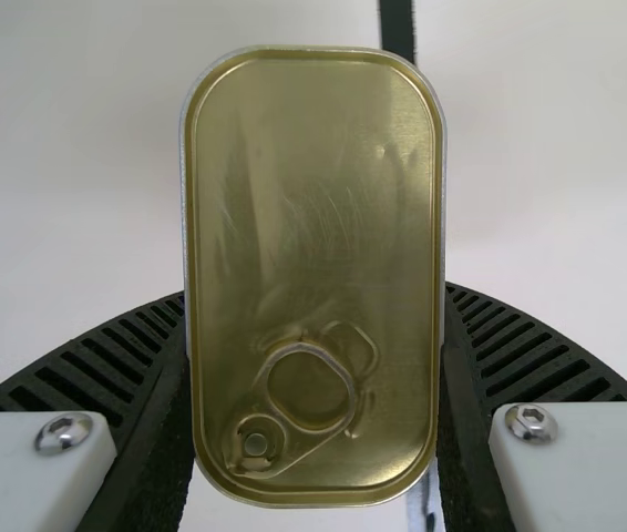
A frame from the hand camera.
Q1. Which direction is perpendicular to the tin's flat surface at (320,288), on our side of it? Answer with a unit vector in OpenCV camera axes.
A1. x=-0.03, y=0.05, z=-1.00

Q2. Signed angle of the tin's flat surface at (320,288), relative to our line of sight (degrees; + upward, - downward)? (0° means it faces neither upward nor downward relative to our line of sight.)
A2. -6

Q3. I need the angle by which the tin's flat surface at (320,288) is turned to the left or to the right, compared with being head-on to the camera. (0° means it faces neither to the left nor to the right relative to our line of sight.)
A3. 1° to the left

